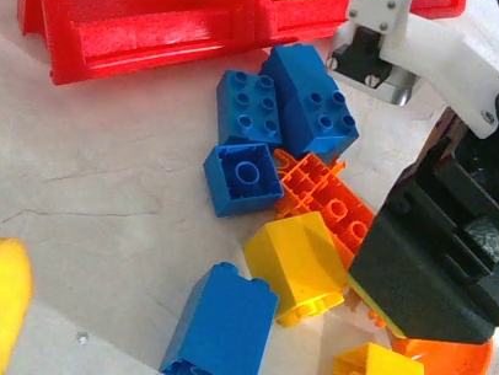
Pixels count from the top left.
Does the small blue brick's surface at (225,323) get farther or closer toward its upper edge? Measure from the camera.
Farther.
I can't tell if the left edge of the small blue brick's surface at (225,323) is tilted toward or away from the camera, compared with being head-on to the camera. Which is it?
Toward the camera.
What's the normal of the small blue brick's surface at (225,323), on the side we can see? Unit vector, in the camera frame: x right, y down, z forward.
x=0.37, y=-0.43, z=-0.82
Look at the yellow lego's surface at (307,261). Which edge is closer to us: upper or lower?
The lower edge.
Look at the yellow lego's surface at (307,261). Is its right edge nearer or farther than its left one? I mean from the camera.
Farther.
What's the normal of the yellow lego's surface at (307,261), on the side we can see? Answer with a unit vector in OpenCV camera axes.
x=0.31, y=-0.44, z=-0.84
